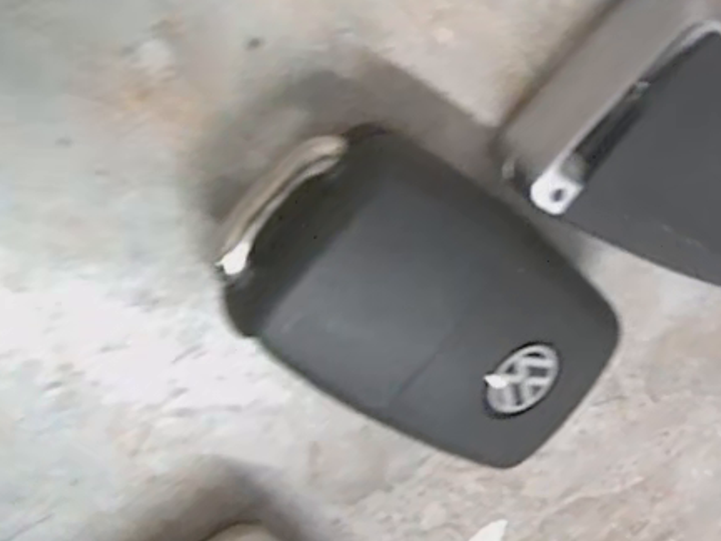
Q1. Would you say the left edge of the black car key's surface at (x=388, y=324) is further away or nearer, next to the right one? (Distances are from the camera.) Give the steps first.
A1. Normal (right, down, forward): (0.34, 0.52, -0.78)
Result: nearer

